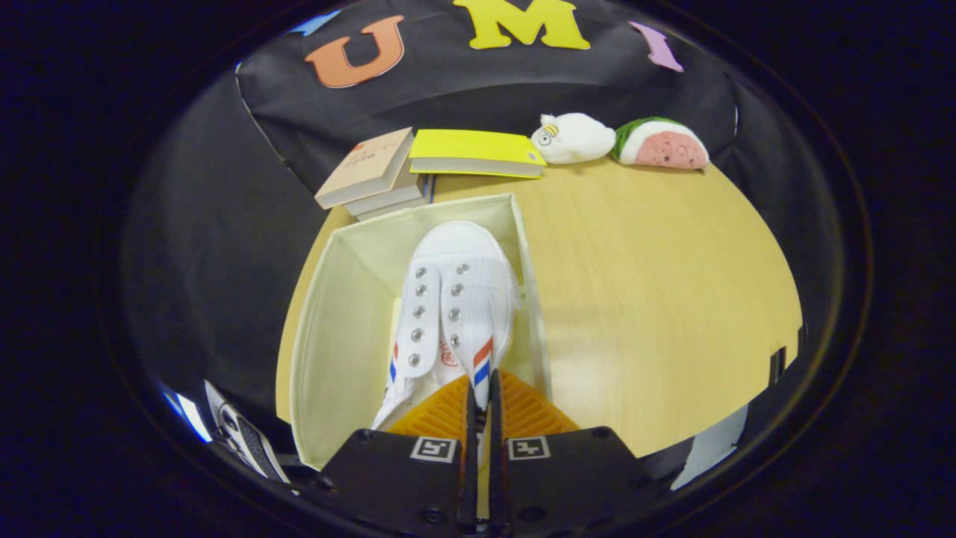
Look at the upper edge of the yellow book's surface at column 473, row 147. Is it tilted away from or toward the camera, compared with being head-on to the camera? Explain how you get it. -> Normal (right, down, forward): (0.13, -0.49, -0.86)
Result: Away from the camera.
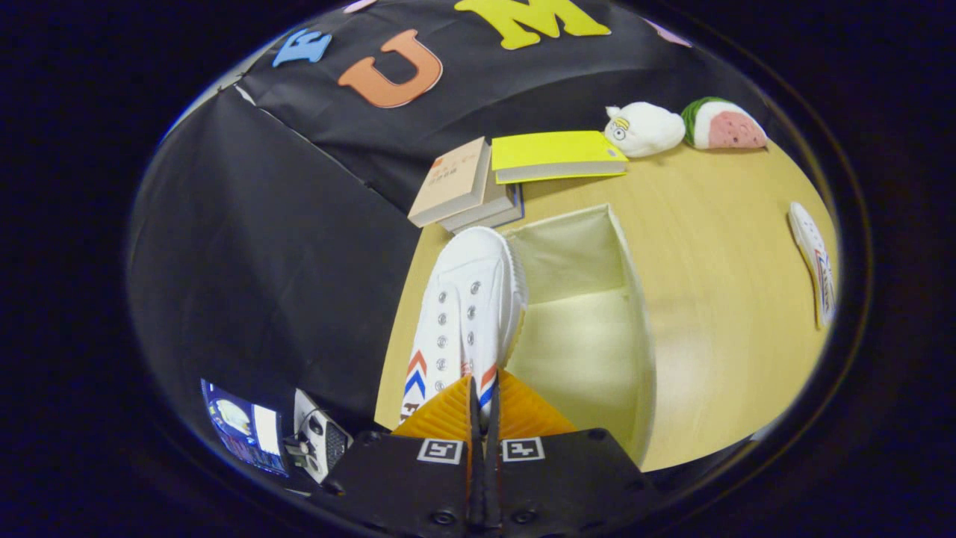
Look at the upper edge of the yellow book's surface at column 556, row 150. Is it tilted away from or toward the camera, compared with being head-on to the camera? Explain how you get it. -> Normal (right, down, forward): (-0.26, -0.48, -0.84)
Result: Away from the camera.
